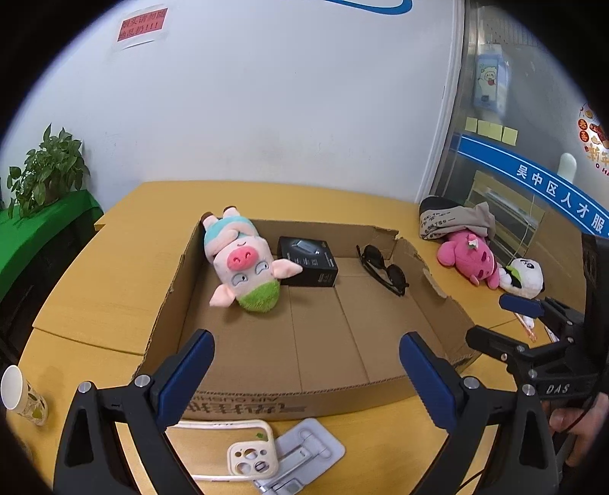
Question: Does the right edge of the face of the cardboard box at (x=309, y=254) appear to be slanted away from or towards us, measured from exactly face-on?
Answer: Away from us.

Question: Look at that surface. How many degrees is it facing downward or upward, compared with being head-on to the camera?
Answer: Upward by 56 degrees.

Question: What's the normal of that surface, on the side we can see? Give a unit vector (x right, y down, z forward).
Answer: [0.21, -0.83, -0.52]

